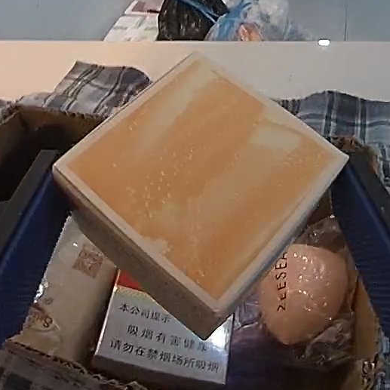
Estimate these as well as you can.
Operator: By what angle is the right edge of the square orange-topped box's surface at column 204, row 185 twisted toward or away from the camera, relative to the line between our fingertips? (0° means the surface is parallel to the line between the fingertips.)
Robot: 2 degrees away
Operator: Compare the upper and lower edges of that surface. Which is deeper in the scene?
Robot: upper
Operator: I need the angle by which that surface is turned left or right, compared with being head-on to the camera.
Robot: 3 degrees right
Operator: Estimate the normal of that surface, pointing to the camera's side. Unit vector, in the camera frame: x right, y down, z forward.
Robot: x=0.03, y=-0.37, z=-0.93
